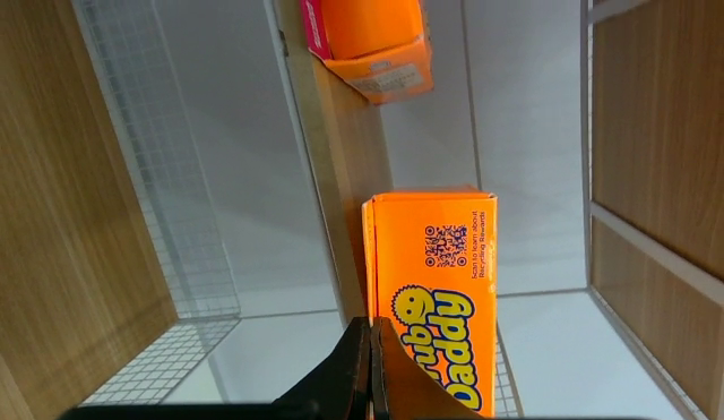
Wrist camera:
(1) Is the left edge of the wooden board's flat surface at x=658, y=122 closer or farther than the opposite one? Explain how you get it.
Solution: Normal (right, down, forward): (-0.97, 0.11, 0.21)
Result: farther
